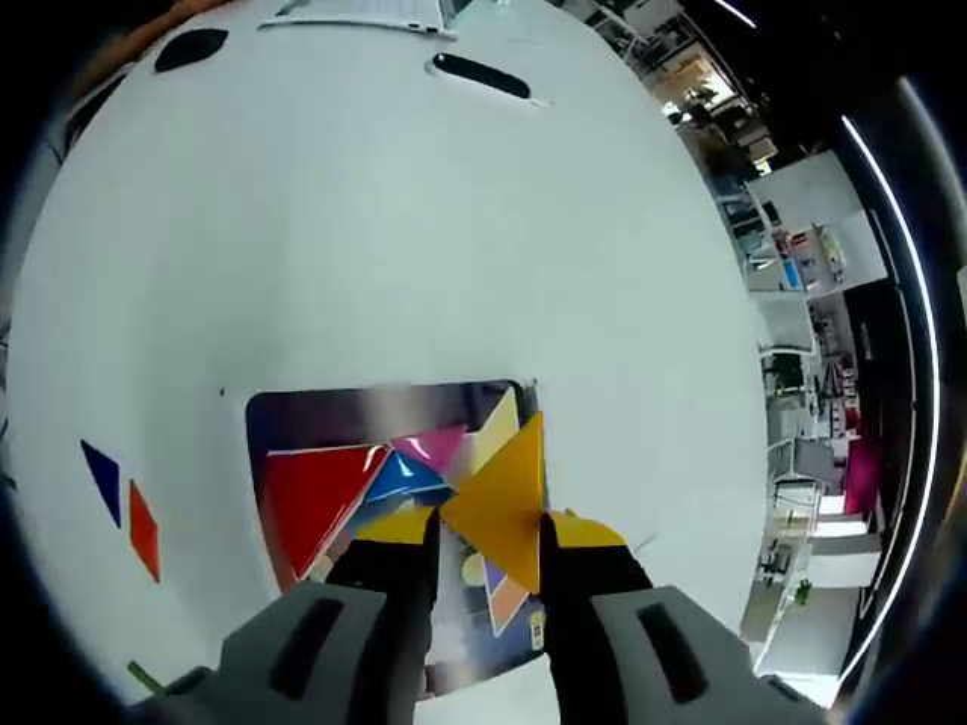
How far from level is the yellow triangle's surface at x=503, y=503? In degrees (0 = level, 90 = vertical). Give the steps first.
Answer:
Normal (right, down, forward): (0.04, -0.17, -0.98)
Up: (0.46, -0.16, -0.87)
Result: 25°
